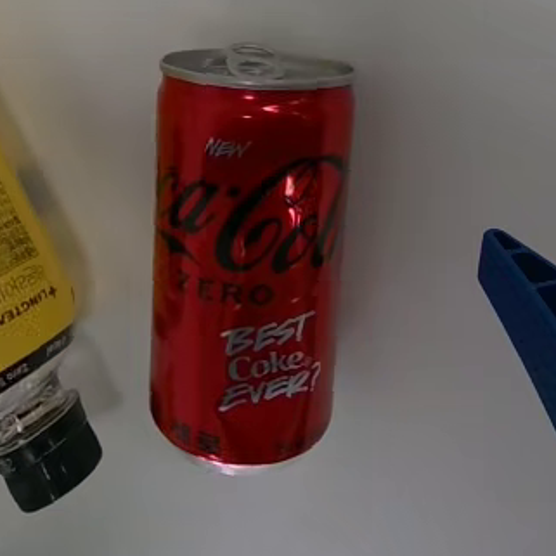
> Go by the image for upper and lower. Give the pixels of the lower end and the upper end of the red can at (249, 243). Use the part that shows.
(235, 470) and (262, 46)
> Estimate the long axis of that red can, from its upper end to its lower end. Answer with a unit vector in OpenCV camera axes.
x=-0.07, y=0.90, z=0.44
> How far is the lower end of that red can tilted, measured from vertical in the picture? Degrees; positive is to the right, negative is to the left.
-4
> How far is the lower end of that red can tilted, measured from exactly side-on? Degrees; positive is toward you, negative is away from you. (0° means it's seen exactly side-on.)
-26
